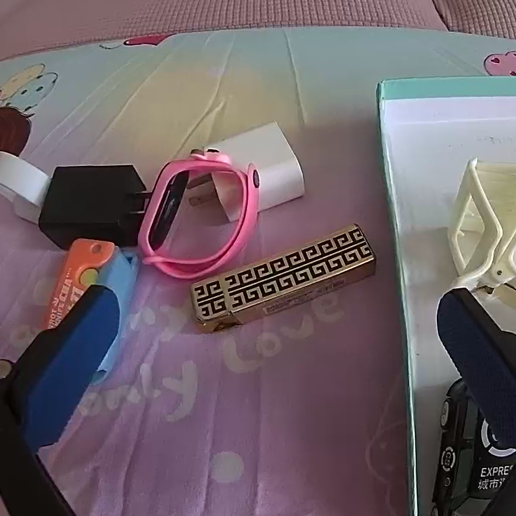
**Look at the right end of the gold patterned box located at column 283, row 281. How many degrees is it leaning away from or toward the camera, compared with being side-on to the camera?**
0°

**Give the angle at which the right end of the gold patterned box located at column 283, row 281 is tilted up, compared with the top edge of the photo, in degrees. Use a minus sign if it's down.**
23

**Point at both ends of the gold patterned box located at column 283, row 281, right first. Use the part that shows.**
column 368, row 243 and column 195, row 315

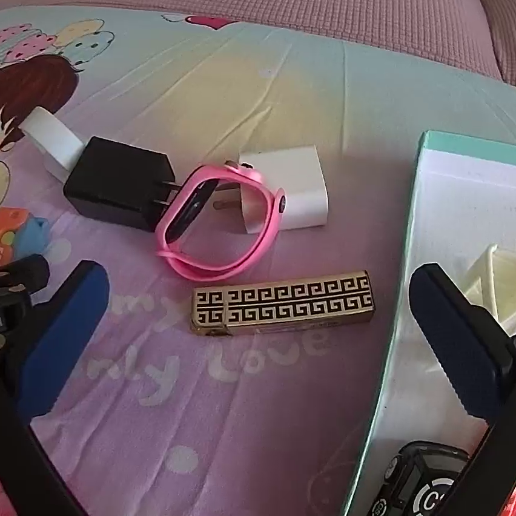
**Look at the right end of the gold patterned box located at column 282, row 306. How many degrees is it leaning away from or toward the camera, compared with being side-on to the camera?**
toward the camera by 2°

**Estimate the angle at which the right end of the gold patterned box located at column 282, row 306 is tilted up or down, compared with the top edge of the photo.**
up by 5°

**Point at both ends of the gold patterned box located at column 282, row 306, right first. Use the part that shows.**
column 373, row 295 and column 190, row 310

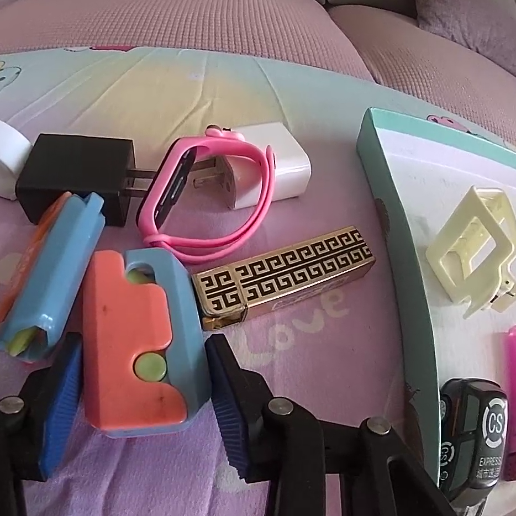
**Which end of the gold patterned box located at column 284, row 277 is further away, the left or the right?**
the right end

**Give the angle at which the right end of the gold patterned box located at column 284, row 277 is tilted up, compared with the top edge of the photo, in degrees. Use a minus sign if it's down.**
19

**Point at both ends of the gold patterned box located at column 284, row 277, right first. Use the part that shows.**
column 370, row 245 and column 196, row 306

